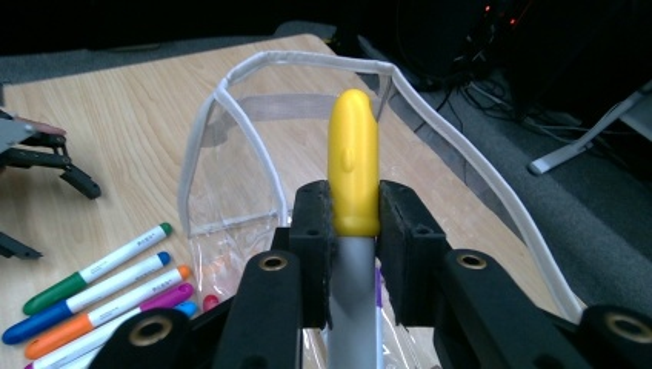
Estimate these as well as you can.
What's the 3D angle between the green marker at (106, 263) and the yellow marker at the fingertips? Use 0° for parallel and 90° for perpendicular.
51°
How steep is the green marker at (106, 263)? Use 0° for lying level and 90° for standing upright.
1°
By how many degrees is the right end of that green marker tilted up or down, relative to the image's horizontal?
30° up
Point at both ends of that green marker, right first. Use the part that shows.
(171, 226) and (24, 312)
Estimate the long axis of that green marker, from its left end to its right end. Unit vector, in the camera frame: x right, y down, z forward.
[0.68, -0.48, 0.55]
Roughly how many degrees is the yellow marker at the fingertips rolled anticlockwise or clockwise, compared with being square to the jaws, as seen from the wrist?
1° clockwise
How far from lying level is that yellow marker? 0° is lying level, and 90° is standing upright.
21°
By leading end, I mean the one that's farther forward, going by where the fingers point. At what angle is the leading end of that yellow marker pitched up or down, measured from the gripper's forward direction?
57° up
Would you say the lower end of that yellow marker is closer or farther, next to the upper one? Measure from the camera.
closer
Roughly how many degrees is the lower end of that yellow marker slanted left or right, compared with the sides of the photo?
0°
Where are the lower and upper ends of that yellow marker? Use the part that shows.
(354, 236) and (354, 89)
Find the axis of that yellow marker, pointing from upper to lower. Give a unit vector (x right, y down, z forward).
[-0.02, 0.96, -0.26]
